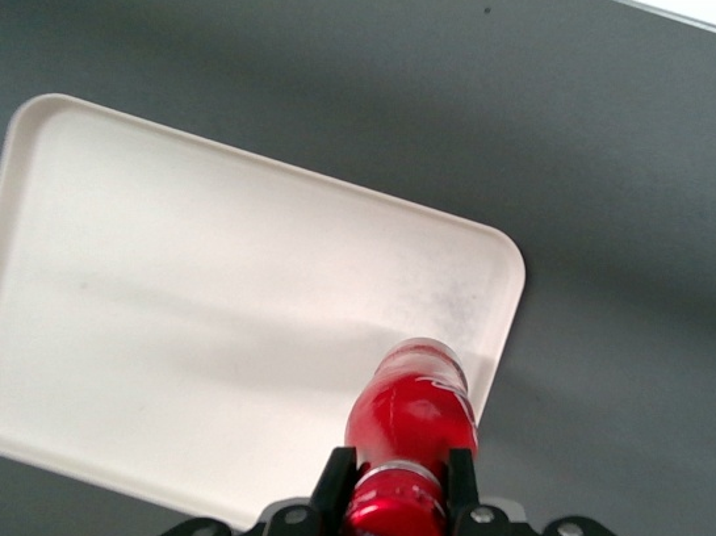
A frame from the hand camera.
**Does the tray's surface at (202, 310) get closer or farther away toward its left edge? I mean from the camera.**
farther away

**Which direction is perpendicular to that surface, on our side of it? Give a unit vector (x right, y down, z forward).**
(-0.15, 0.01, -0.99)

